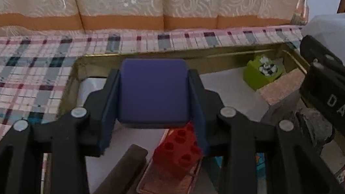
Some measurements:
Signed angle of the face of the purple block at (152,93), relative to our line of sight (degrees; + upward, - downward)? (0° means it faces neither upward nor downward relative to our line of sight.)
16

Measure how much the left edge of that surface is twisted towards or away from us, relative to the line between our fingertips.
3 deg away

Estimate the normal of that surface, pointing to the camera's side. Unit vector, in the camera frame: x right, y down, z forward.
(0.04, -0.26, -0.97)

